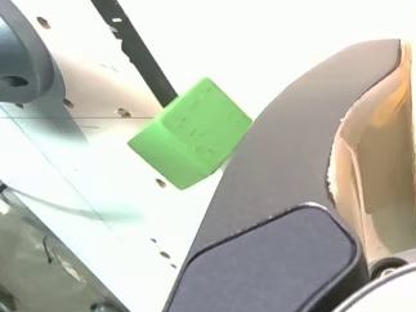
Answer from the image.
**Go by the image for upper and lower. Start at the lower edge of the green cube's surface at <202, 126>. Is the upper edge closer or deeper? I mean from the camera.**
Deeper.

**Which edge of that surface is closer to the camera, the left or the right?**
The left edge.

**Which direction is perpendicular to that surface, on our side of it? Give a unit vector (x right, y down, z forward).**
[0.42, -0.26, -0.87]

